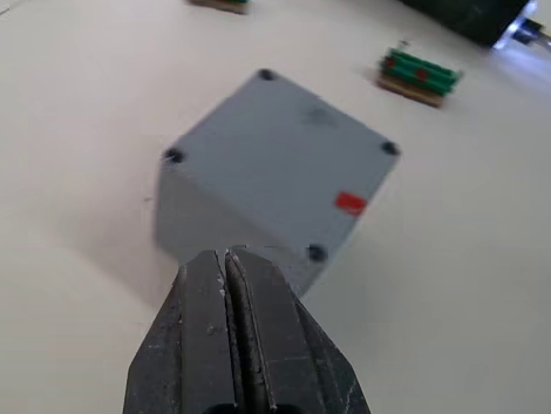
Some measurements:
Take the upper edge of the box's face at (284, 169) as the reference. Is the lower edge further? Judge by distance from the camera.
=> No
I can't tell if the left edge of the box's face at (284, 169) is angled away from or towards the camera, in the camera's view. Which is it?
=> Towards
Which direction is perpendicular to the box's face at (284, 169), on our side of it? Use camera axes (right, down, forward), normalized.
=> x=0.32, y=-0.56, z=-0.76
